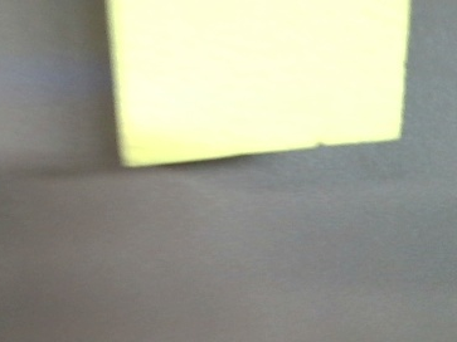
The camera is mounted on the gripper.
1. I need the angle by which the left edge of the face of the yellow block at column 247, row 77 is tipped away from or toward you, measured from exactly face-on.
toward me by 14°
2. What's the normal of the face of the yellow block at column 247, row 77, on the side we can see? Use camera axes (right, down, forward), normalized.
[0.21, 0.07, -0.97]
